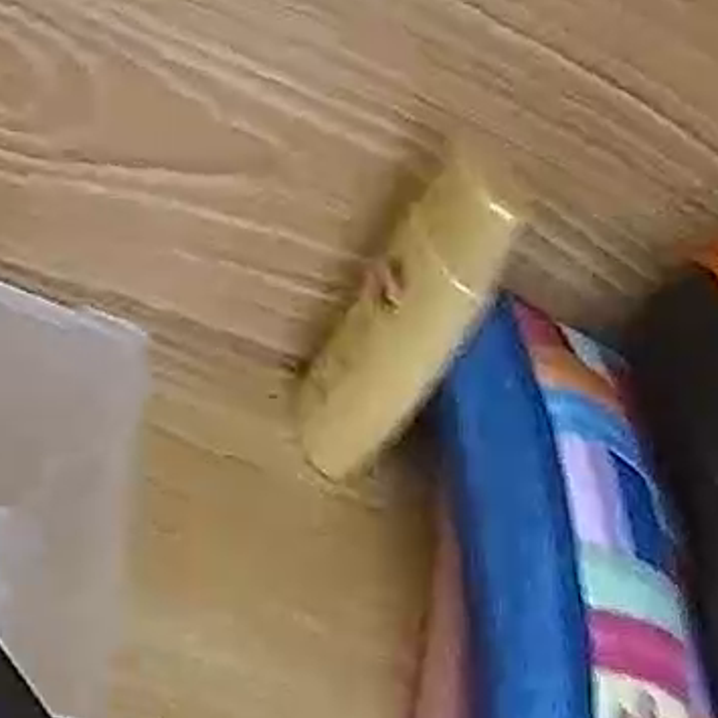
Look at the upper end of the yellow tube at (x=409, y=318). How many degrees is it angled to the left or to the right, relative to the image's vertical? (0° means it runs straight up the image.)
right by 31 degrees

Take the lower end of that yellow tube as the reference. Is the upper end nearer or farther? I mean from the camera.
nearer

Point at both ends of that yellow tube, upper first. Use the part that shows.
(x=495, y=166) and (x=312, y=465)

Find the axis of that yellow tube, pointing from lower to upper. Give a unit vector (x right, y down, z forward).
x=0.50, y=-0.71, z=-0.49

